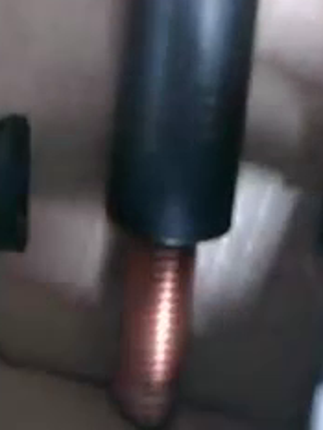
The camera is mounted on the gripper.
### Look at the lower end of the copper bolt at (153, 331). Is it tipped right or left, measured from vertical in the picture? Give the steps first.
Ends: lower (138, 426); upper (166, 243)
Result: Left.

